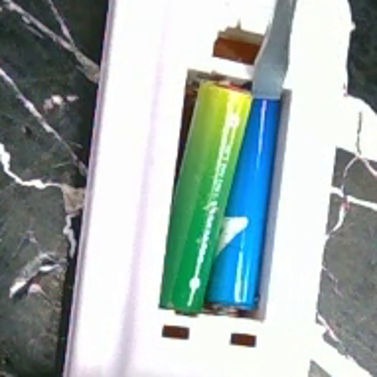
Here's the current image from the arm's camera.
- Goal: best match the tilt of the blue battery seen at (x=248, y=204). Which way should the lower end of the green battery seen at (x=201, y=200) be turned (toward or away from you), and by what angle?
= turn it toward me by 4°
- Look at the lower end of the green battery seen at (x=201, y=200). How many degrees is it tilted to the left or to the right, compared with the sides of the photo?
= left by 12°
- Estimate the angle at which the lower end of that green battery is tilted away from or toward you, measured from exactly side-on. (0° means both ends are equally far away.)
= toward by 3°
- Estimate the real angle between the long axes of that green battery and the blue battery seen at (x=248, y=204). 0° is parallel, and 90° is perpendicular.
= 5°
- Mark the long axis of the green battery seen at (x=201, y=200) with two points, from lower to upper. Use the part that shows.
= (x=178, y=311) and (x=226, y=84)
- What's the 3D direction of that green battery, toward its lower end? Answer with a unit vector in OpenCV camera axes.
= [-0.21, 0.98, -0.05]
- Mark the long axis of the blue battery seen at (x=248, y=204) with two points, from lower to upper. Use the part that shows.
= (x=231, y=308) and (x=266, y=97)
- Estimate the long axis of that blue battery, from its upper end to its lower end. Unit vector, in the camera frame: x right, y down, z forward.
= [-0.16, 0.98, -0.12]
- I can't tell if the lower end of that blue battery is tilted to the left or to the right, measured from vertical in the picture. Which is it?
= left
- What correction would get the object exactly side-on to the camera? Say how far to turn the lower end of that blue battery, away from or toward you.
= turn it away from me by 7°
